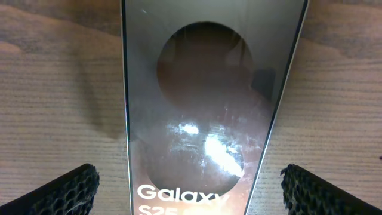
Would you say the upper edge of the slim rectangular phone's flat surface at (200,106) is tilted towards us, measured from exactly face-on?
Yes.
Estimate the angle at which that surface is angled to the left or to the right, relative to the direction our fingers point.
0°.
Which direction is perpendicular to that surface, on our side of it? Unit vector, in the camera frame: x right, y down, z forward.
[-0.02, 0.40, -0.91]
